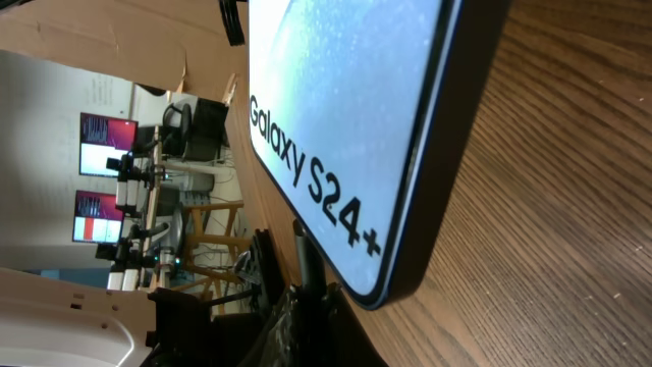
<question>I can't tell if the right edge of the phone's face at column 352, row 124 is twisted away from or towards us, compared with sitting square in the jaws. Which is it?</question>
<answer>towards</answer>
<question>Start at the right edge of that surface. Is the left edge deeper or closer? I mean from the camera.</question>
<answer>deeper</answer>
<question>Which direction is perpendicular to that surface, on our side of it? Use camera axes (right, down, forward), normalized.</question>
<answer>(-0.88, 0.10, -0.46)</answer>
